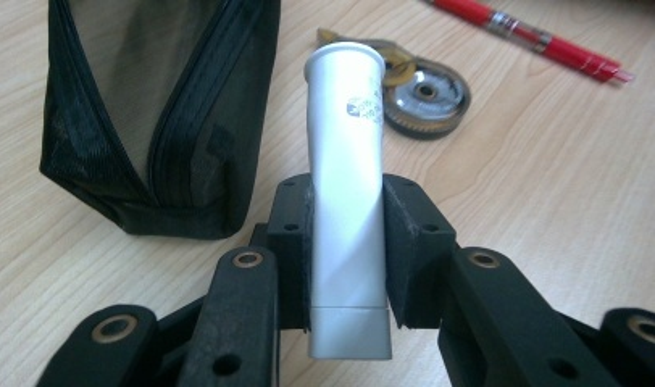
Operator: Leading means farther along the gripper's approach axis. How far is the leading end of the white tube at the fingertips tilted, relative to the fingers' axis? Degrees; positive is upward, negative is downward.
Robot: 55
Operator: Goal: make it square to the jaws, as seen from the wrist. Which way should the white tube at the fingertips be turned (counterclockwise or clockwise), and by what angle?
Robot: 0 degrees
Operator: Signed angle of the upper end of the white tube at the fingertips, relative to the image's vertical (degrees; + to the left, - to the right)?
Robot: 2
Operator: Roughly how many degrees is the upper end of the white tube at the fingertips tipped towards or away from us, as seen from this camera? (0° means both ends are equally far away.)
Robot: away from us by 20 degrees
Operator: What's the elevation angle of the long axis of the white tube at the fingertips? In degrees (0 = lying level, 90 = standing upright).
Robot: 11 degrees
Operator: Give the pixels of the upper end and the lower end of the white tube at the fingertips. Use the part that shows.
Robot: (343, 43) and (351, 359)
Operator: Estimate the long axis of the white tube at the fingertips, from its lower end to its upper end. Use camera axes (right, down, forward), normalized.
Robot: [-0.01, -0.95, 0.31]
